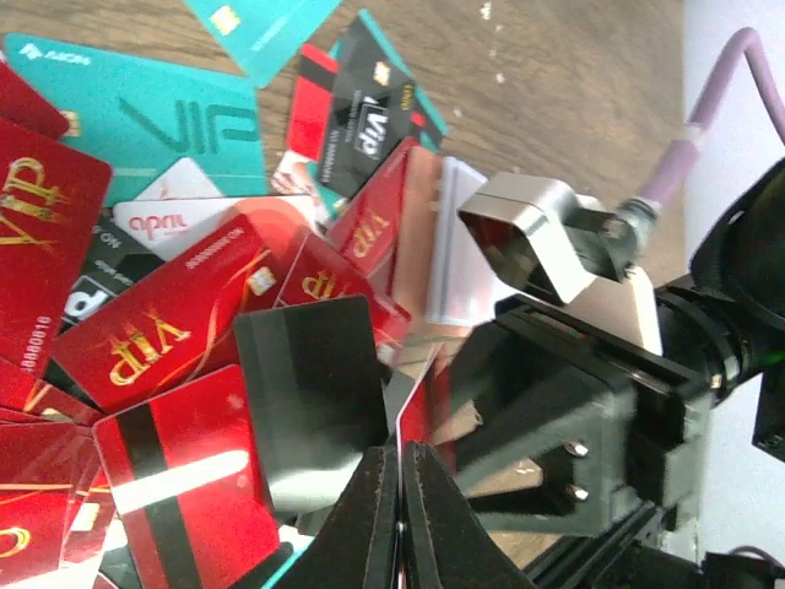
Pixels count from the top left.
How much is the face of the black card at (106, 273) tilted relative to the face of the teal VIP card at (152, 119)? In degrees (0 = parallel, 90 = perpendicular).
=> 3°
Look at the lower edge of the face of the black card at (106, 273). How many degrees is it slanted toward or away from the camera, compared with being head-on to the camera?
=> toward by 4°
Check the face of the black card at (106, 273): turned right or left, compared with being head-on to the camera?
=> right
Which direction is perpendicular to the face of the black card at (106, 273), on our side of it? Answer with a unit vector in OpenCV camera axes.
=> x=0.73, y=-0.03, z=-0.68
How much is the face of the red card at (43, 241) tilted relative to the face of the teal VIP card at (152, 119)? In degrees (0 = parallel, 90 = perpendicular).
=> 2°
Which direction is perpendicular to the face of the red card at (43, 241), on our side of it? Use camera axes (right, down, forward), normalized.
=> x=0.69, y=0.00, z=-0.72
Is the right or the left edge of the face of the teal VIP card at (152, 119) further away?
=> right
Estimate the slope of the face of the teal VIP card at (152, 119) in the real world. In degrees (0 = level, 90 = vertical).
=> 5°
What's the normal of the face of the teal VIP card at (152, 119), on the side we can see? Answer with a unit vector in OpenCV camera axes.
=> x=0.70, y=-0.02, z=-0.71
